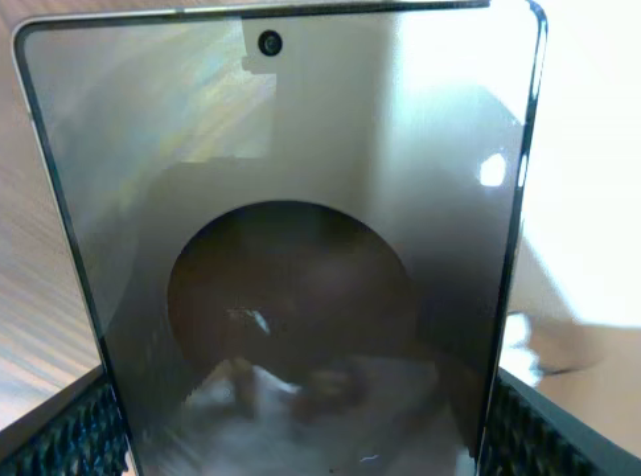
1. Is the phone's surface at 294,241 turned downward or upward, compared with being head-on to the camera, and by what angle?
Downward by 22 degrees
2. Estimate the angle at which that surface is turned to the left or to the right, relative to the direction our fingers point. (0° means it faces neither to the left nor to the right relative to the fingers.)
To the left by 2 degrees
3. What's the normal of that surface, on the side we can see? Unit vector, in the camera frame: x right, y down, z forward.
x=-0.02, y=0.37, z=-0.93
